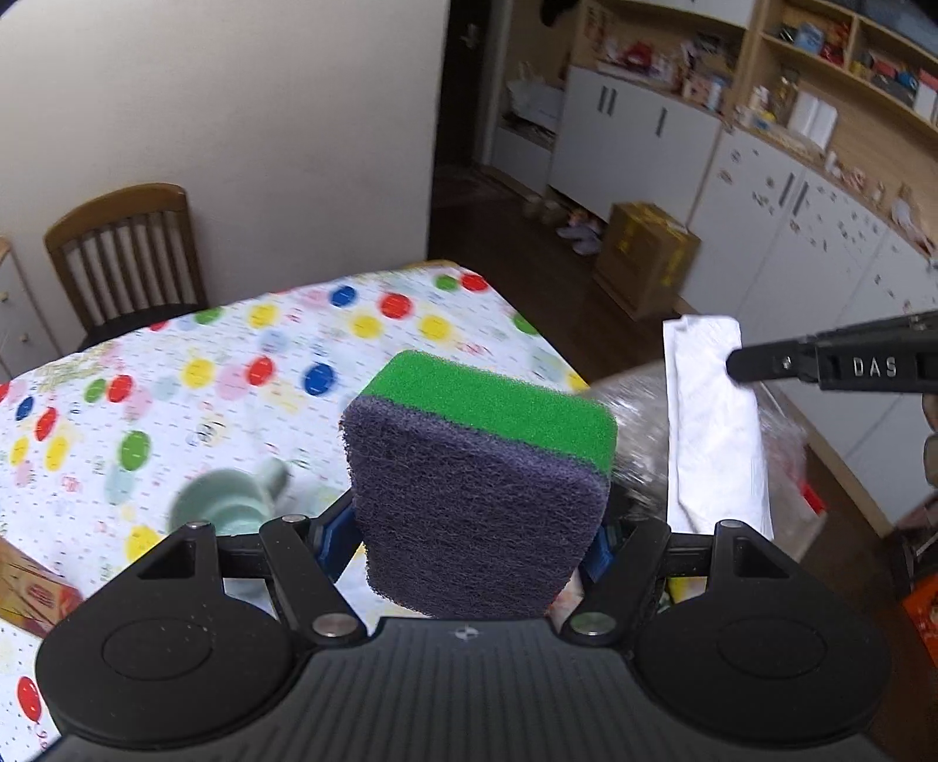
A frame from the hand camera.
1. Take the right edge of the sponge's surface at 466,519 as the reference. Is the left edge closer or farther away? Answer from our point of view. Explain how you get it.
Normal (right, down, forward): x=-0.30, y=0.46, z=-0.84
Result: Farther away
